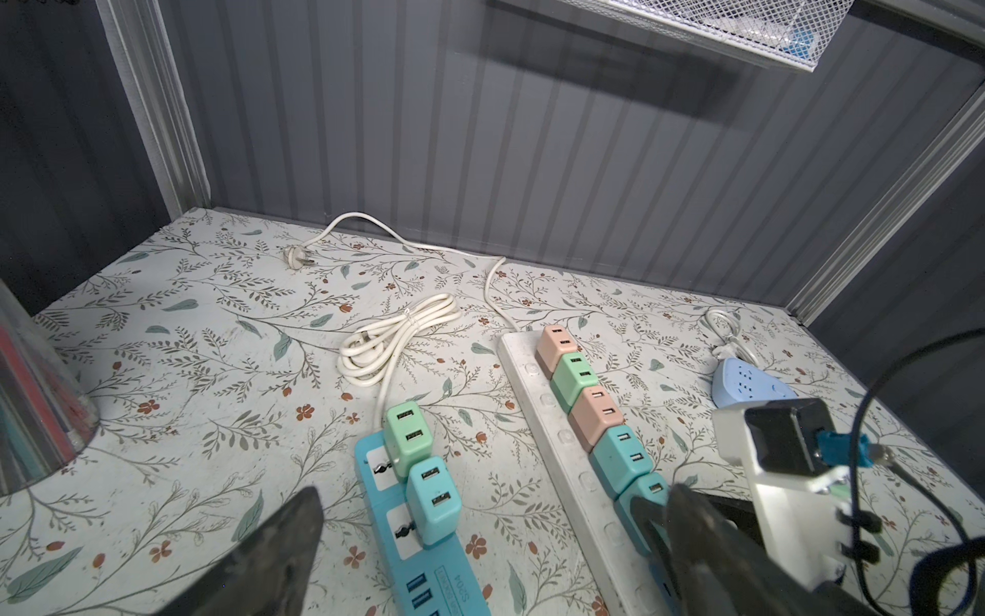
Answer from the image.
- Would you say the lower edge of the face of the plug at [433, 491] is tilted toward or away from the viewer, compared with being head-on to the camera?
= toward the viewer
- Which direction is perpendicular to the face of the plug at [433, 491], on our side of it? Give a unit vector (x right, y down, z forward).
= x=0.18, y=-0.76, z=-0.62
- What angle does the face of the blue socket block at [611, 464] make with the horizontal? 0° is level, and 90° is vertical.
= 89 degrees
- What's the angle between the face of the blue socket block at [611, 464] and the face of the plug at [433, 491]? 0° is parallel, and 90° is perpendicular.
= 87 degrees
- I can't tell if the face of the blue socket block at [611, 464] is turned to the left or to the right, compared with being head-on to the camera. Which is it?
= to the left
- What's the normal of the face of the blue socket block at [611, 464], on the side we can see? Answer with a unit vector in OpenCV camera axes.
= x=-0.91, y=0.05, z=-0.41
